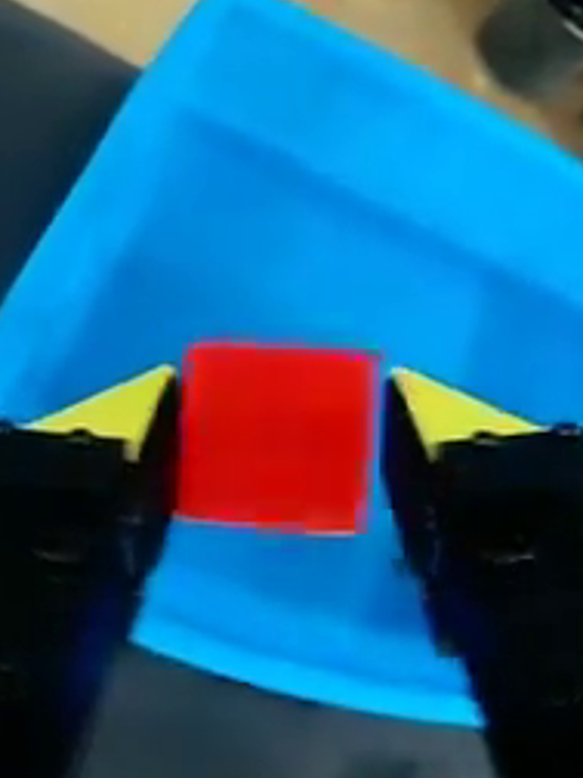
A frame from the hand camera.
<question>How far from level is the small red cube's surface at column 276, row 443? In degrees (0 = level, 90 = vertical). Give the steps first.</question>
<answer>Normal (right, down, forward): x=-0.01, y=0.11, z=-0.99
Up: x=0.30, y=-0.06, z=-0.95
Result: 21°</answer>
